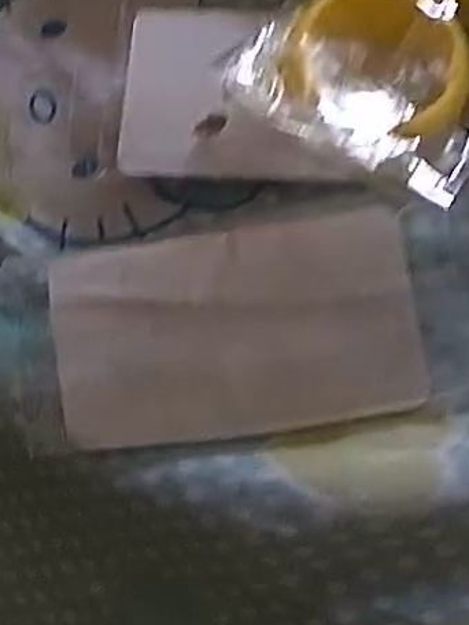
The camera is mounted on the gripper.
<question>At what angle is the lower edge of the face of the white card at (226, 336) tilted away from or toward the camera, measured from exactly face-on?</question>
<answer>away by 5°</answer>
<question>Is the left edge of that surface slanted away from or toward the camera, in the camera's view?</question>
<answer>away</answer>
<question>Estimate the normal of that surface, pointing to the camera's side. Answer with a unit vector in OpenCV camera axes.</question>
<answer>x=-0.15, y=0.06, z=-0.99</answer>
